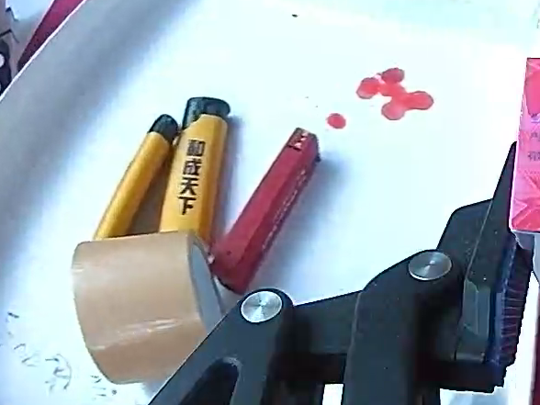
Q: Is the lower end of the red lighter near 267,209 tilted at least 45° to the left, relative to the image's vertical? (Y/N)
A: N
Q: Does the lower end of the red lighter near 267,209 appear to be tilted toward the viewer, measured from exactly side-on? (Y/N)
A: Y
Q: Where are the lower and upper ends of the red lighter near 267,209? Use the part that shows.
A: 223,285 and 314,135
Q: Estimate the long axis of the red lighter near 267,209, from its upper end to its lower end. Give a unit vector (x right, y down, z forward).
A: [-0.51, 0.76, -0.40]
